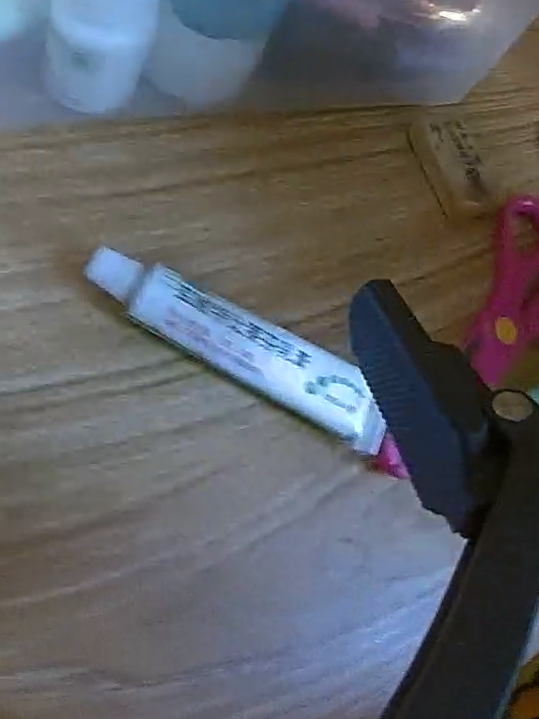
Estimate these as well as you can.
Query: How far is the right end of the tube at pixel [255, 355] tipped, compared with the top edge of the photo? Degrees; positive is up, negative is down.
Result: -31
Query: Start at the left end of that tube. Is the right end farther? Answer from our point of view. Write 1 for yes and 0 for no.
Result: 1
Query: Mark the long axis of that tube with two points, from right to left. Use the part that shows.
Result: [421, 447] and [93, 254]
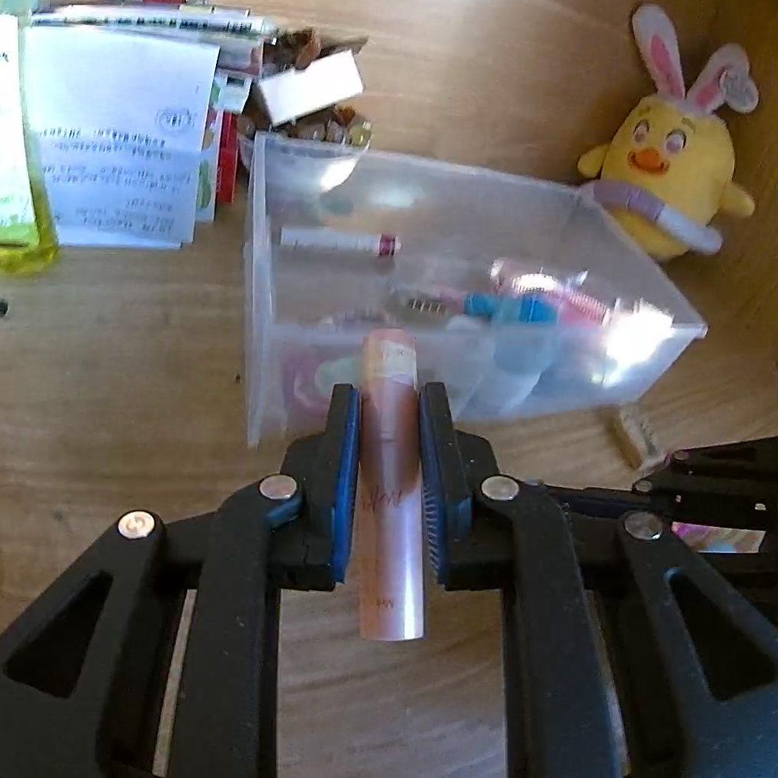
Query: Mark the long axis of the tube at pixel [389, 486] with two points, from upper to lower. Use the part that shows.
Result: [385, 329] and [394, 640]
